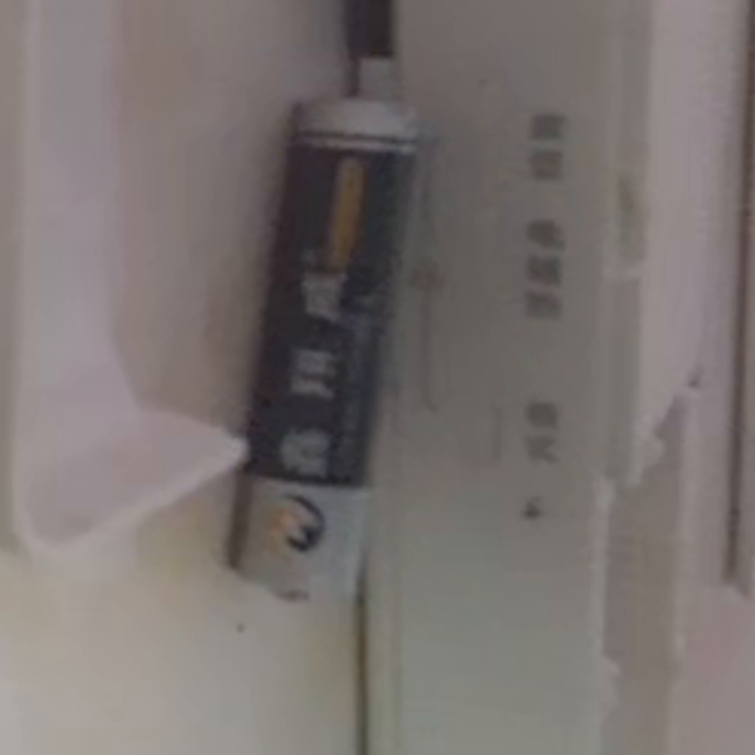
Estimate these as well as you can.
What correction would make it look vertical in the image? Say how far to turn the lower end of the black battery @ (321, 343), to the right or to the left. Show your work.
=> Ends: lower (289, 596); upper (354, 88)
Result: Turn it right by 7°.
